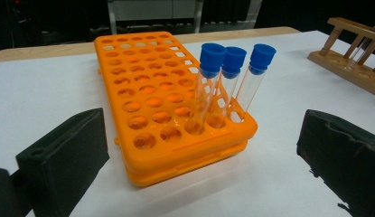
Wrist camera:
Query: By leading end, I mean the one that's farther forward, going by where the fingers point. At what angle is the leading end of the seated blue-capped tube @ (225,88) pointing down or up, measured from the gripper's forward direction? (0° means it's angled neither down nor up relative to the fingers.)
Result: down by 63°
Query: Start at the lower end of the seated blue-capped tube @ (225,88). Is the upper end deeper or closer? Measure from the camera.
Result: closer
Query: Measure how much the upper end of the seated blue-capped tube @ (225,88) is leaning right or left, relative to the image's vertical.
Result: right by 18°
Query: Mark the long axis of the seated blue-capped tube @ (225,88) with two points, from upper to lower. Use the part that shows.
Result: (238,47) and (213,127)
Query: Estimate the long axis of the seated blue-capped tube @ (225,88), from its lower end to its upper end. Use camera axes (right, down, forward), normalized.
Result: [0.12, -0.71, -0.70]
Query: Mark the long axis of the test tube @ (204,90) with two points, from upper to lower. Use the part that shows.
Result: (216,43) and (193,134)
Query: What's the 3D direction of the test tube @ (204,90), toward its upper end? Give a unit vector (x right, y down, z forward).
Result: [0.13, -0.68, -0.72]
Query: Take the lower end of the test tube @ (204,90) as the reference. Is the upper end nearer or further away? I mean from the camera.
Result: nearer
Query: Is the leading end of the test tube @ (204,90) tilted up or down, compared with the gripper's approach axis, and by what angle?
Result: down by 60°
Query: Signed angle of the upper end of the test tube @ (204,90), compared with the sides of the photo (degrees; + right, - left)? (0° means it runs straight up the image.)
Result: 15
